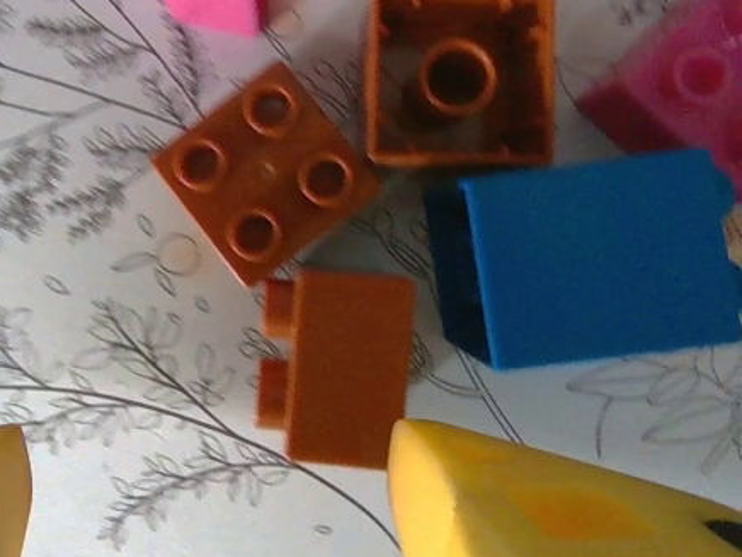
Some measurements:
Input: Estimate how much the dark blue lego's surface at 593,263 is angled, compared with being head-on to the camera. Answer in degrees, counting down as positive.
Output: 1
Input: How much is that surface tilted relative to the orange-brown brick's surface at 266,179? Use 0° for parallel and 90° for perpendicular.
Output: 2 degrees
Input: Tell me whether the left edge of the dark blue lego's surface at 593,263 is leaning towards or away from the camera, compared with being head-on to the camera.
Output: Towards
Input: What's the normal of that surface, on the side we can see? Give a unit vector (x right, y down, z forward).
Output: x=0.15, y=0.05, z=-0.99
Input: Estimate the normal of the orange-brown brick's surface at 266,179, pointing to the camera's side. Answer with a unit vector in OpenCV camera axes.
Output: x=0.13, y=0.07, z=-0.99
